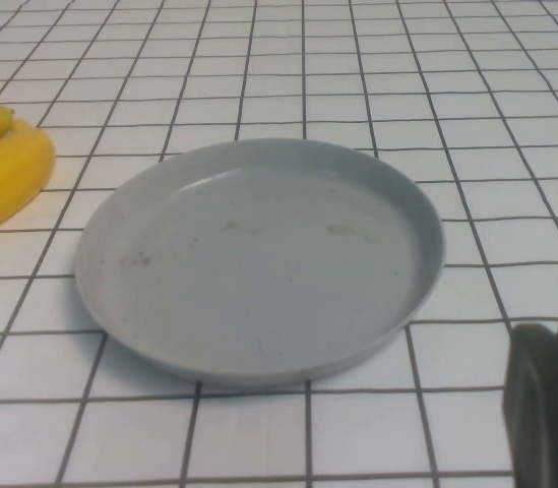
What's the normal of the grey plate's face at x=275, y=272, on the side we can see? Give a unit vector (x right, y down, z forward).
(-0.05, -0.75, -0.66)

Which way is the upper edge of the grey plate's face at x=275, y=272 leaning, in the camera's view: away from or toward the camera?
away

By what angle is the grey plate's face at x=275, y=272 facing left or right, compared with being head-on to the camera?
left by 5 degrees

